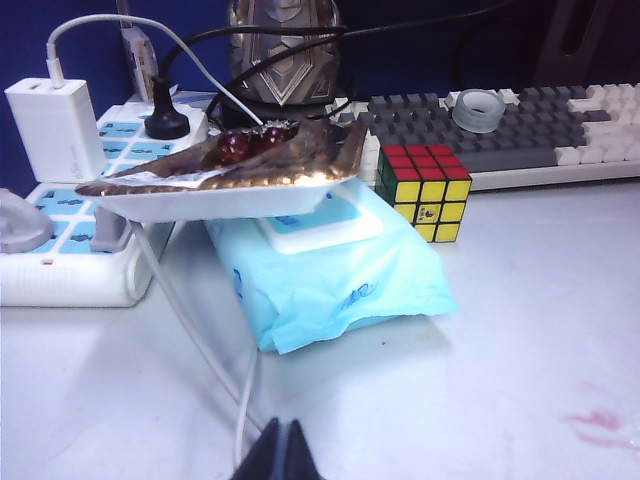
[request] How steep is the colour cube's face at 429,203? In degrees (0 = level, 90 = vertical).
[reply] 89 degrees
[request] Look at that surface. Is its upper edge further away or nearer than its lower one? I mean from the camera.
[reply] Nearer
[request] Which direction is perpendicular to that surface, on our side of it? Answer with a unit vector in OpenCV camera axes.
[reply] x=0.04, y=0.61, z=-0.79
